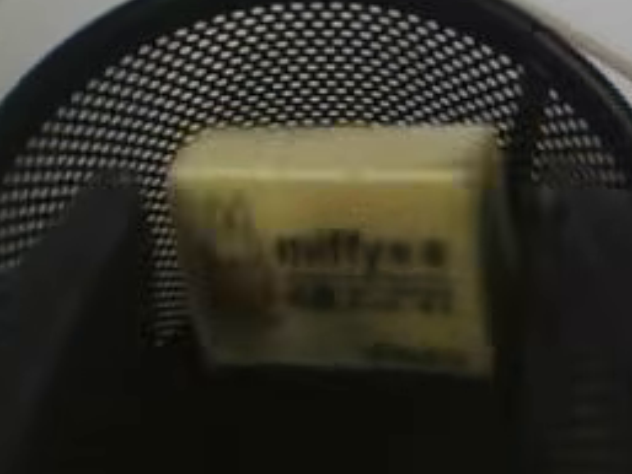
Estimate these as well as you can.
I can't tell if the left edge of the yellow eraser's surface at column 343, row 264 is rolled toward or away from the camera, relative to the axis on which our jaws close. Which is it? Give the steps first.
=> Normal (right, down, forward): (-0.26, 0.52, -0.82)
Line between the fingertips: (1.00, -0.01, 0.01)
Result: Away.
